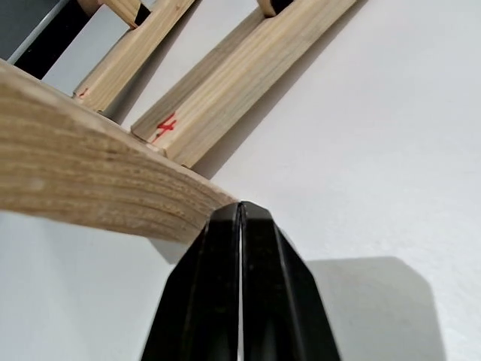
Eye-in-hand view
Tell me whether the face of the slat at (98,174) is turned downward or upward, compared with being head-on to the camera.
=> Downward
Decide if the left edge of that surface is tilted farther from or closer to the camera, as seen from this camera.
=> Closer to the camera
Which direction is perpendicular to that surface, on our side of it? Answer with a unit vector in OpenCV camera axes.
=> x=0.66, y=0.26, z=-0.70
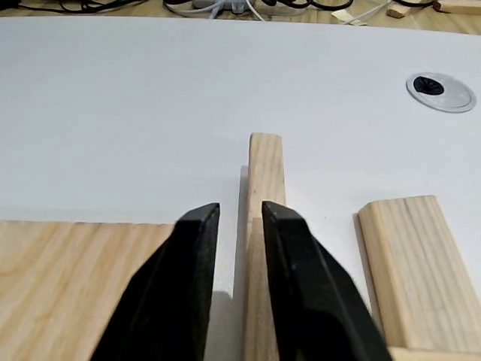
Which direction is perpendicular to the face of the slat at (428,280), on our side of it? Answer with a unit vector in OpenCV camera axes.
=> x=-0.04, y=-0.57, z=-0.82
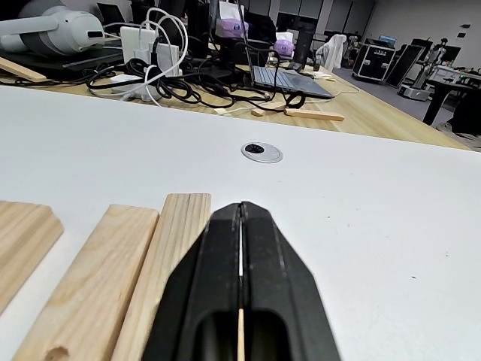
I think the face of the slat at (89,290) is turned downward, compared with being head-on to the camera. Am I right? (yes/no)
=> No
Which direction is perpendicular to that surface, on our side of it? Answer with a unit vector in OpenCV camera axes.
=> x=0.13, y=-0.84, z=-0.52
